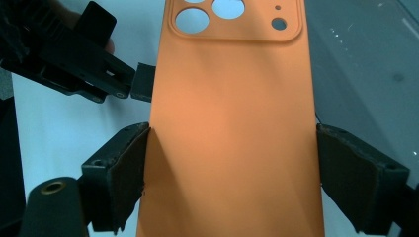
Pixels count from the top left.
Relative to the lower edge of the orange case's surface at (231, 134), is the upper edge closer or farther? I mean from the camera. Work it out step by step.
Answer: Normal (right, down, forward): x=-0.03, y=-0.23, z=-0.97
Result: farther
